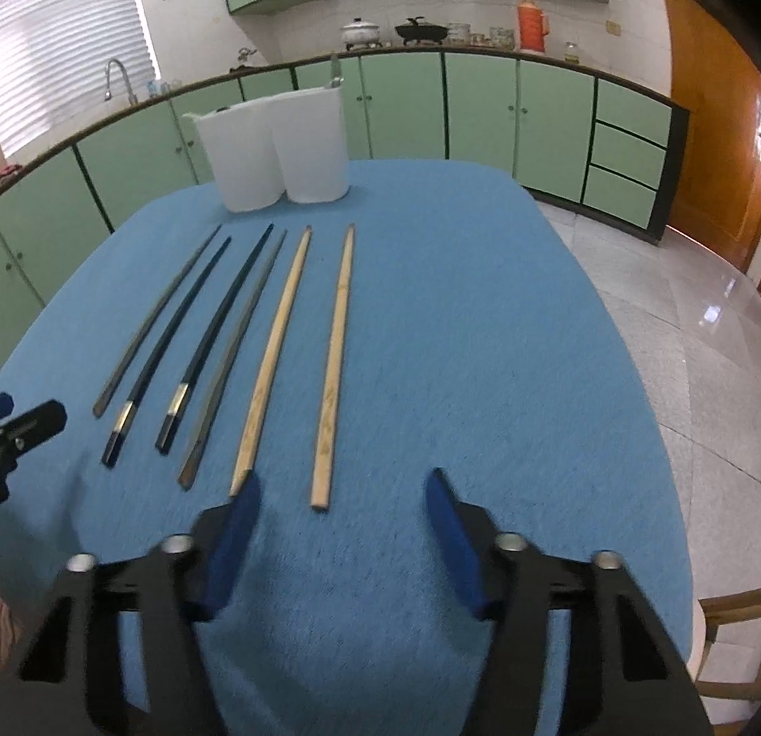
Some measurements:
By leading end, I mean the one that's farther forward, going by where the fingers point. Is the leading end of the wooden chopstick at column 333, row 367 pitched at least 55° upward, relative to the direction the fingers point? no
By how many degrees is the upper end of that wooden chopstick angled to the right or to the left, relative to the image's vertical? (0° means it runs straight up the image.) to the right by 7°
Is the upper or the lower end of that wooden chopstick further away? the upper end
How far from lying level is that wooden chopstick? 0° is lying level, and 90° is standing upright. 0°
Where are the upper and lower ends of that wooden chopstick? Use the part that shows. column 351, row 224 and column 318, row 510
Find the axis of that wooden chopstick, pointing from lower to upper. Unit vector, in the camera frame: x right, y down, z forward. x=0.00, y=-0.76, z=0.65
